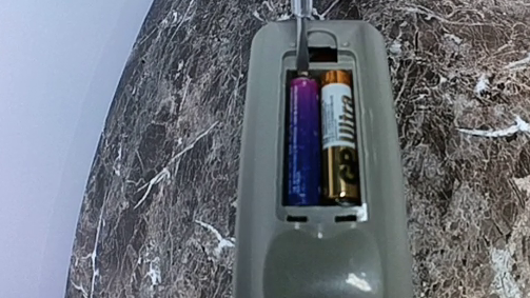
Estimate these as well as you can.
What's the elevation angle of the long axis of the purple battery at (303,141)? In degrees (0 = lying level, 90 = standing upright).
7°

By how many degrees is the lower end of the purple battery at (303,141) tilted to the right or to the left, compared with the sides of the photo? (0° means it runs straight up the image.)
1° left

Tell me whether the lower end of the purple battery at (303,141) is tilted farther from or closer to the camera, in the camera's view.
closer

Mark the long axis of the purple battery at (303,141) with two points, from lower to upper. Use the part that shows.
(303,205) and (304,77)

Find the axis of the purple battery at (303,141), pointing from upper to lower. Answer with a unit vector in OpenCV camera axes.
x=-0.06, y=0.91, z=-0.41

